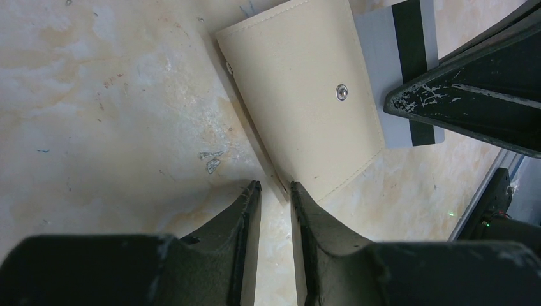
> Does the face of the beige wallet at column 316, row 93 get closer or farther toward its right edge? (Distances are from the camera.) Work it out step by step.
Normal (right, down, forward): x=0.49, y=0.15, z=-0.86
Result: Farther.
